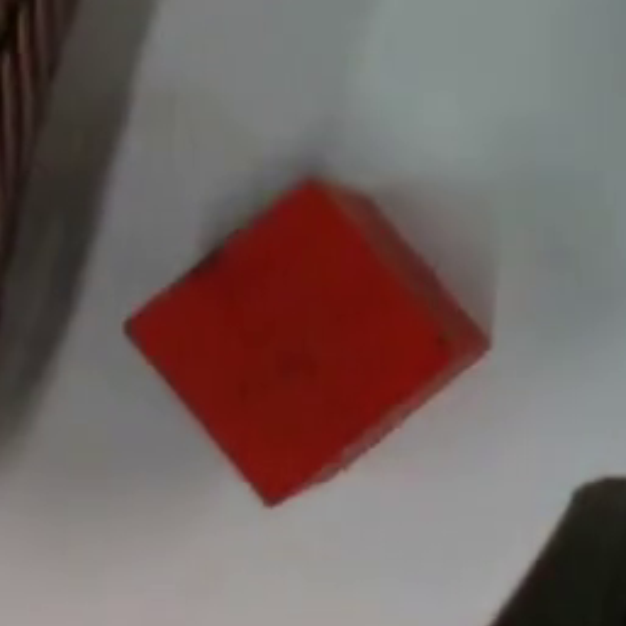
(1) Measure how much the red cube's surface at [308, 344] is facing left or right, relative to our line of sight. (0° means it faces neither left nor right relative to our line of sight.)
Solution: Left by 14°.
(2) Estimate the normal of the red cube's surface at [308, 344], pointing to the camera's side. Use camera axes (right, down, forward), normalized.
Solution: x=-0.23, y=0.01, z=-0.97
